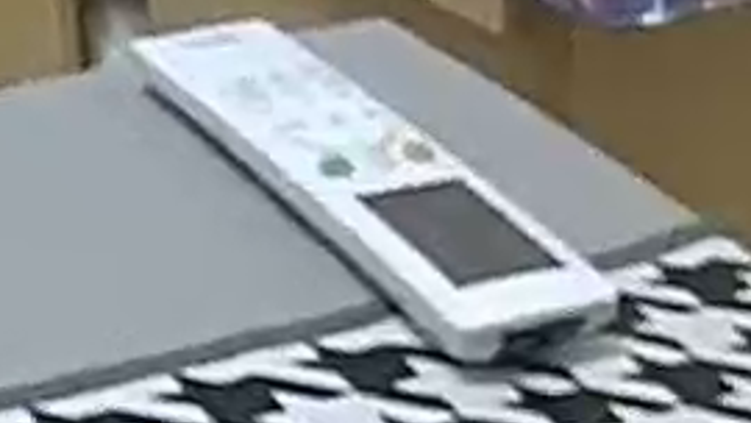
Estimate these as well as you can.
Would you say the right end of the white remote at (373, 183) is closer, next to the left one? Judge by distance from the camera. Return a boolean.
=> True
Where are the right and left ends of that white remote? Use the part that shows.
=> (575, 365) and (161, 12)
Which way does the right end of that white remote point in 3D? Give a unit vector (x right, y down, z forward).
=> (0.49, 0.41, -0.77)
